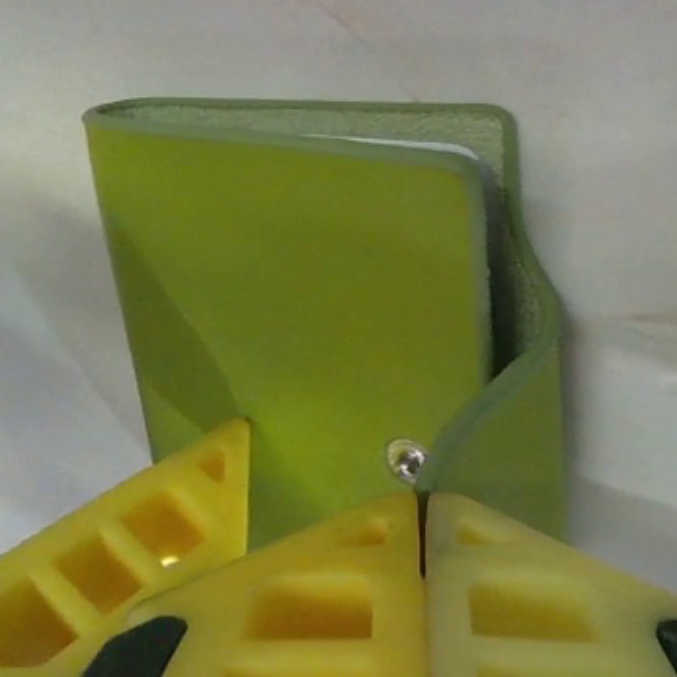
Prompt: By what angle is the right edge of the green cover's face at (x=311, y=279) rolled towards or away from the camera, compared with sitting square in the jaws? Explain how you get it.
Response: Normal (right, down, forward): [-0.55, 0.42, -0.72]
Line between the fingertips: [0.99, 0.01, -0.10]
Result: 28° towards

